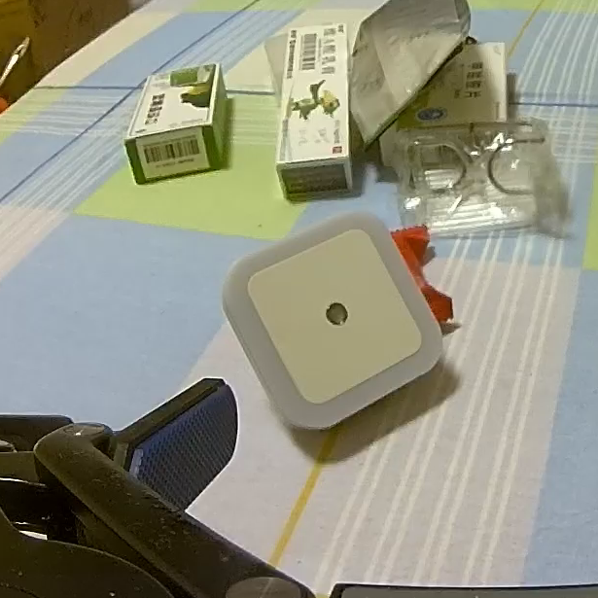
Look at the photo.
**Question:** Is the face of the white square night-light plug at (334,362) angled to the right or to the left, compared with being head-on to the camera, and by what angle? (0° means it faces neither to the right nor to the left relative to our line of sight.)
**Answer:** right by 12°

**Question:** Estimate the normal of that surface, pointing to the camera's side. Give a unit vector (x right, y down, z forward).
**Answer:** (0.17, -0.19, -0.97)

